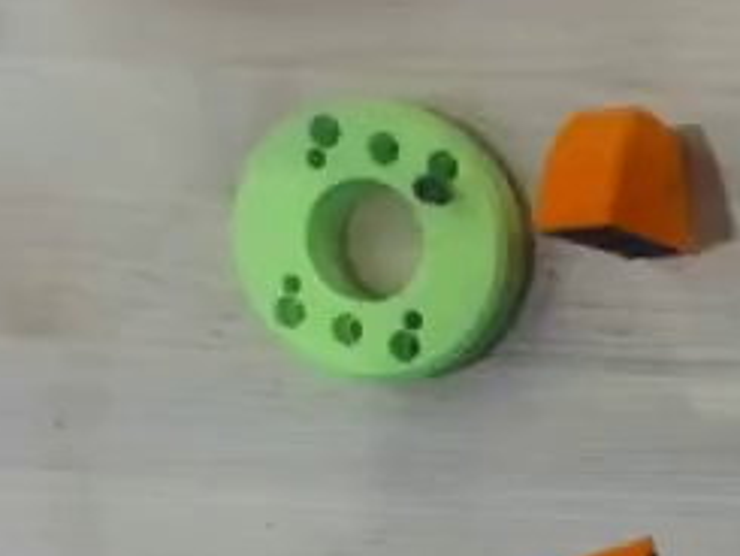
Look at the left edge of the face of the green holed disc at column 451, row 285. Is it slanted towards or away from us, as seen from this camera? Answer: away from us
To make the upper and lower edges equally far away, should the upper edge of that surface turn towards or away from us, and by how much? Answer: turn it 3 degrees towards us
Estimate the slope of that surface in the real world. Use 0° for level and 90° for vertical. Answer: 0 degrees
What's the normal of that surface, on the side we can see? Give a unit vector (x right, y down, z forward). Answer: [-0.48, -0.04, -0.88]
